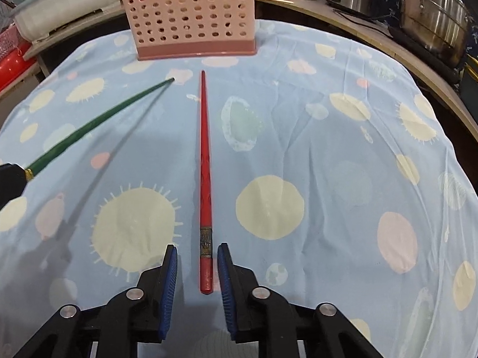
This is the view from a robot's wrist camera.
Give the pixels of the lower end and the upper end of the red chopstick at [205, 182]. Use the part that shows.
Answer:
[206, 294] and [203, 70]
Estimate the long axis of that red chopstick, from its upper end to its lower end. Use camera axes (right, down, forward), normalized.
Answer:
[0.10, 0.81, -0.58]
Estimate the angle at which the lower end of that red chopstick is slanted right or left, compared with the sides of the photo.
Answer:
right by 1°
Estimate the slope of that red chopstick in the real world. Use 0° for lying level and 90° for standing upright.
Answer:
1°
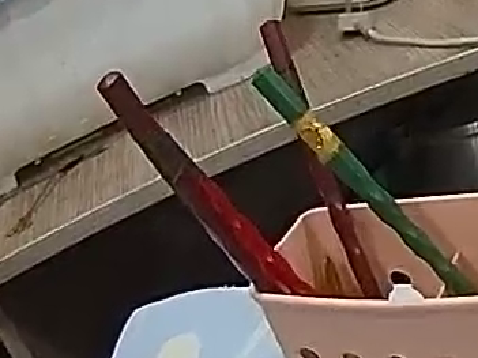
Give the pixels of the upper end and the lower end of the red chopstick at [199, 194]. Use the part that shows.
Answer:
[102, 78] and [301, 307]
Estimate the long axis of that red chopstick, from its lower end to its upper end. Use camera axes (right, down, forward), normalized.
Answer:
[-0.53, -0.61, -0.59]
